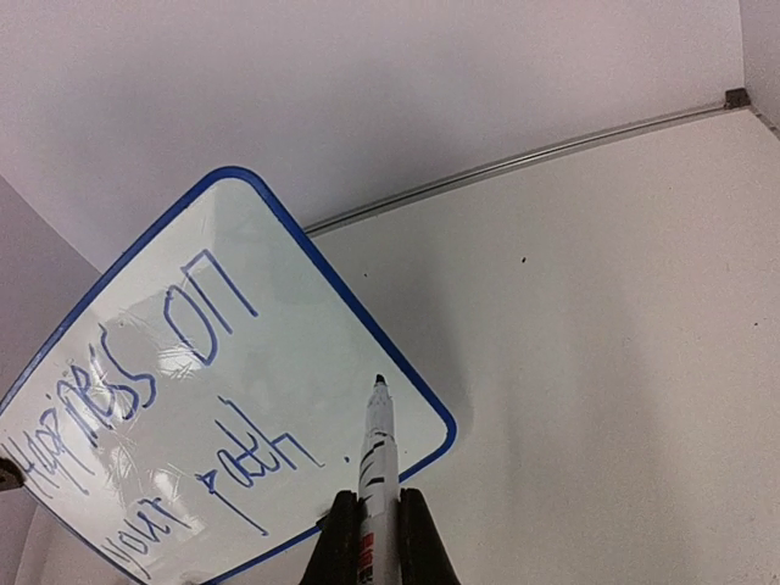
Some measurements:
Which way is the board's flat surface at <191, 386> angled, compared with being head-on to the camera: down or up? Down.
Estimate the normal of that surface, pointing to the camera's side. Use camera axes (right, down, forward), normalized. x=0.14, y=0.26, z=-0.96
